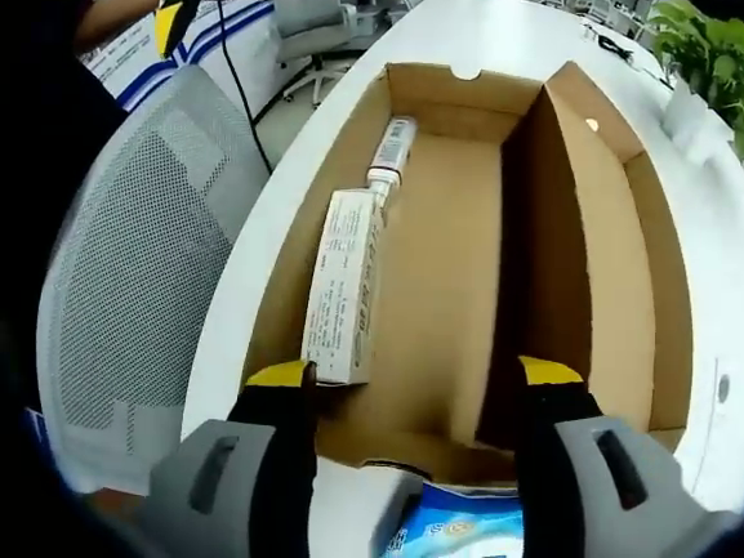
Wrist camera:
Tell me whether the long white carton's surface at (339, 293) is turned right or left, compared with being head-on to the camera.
Left
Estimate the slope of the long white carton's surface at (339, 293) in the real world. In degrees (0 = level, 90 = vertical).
5 degrees
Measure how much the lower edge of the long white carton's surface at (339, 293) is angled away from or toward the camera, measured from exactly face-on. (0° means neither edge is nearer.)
Toward by 17 degrees
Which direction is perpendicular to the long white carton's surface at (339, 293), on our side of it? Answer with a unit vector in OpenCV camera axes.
(-0.07, -0.34, -0.94)
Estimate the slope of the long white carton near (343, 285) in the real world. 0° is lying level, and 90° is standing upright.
1 degree
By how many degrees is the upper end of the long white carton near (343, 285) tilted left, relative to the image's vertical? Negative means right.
-8
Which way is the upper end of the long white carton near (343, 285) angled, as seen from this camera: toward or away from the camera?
Away
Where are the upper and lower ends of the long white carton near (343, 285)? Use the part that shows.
(360, 185) and (333, 385)
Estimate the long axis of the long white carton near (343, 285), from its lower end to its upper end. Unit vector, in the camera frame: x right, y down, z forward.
(0.10, -0.94, 0.33)
